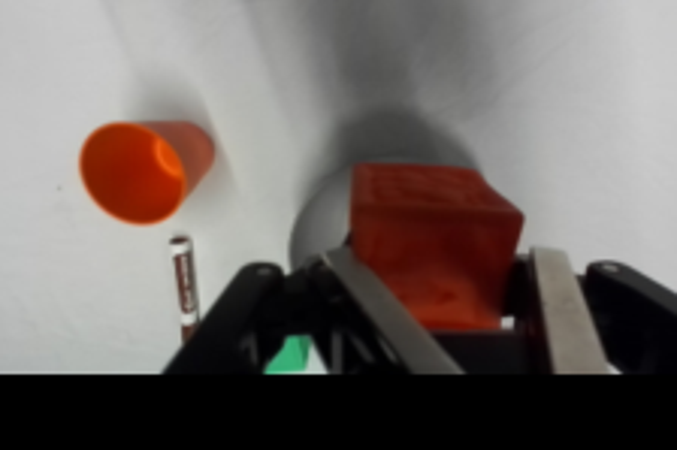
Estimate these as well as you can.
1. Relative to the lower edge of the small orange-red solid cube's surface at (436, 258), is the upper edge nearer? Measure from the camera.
yep
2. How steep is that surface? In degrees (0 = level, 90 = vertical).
5 degrees
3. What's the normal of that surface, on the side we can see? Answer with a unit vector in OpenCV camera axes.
(0.01, 0.36, -0.93)
